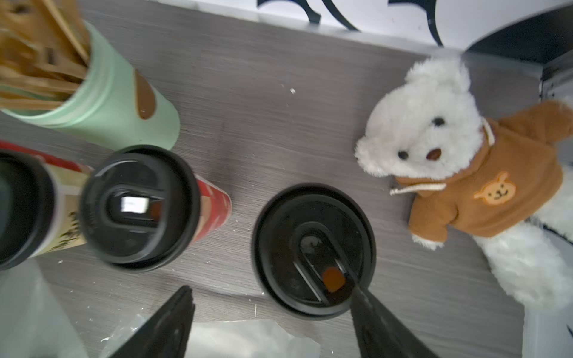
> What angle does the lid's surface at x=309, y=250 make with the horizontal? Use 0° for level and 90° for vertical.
1°
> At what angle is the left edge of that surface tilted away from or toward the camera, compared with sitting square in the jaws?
0°
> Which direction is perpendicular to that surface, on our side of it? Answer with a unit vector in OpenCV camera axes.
(0.04, -0.16, -0.99)
